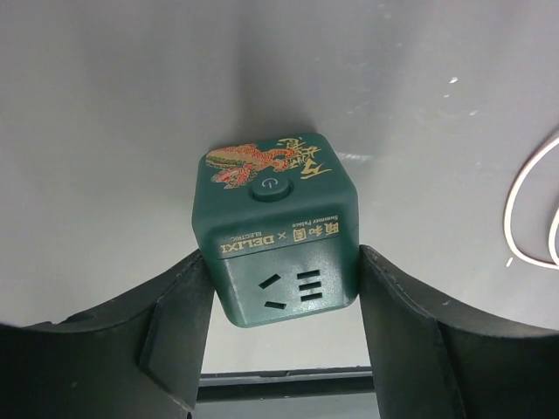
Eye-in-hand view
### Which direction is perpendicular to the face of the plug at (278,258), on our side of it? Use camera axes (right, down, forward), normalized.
x=0.14, y=0.51, z=-0.85

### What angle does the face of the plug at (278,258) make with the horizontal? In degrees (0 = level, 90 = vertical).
4°.

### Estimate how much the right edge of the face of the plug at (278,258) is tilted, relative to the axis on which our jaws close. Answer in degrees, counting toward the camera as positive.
-9

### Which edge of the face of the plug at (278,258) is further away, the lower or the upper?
Lower.

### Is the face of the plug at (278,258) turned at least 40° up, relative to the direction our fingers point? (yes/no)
No.

